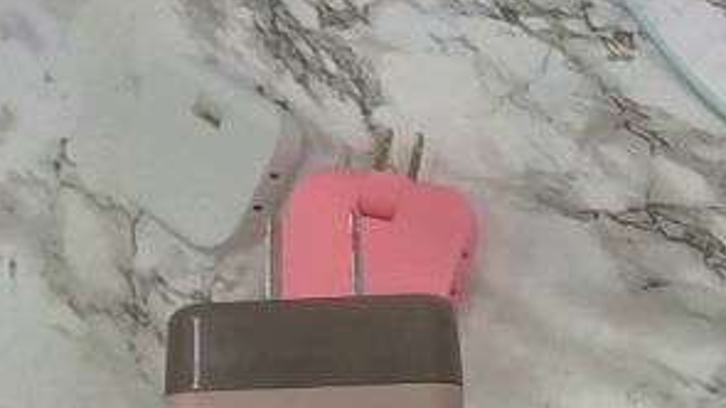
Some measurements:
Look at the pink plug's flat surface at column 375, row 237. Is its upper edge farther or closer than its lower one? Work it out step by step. Normal (right, down, forward): x=-0.31, y=-0.38, z=-0.87
Result: farther
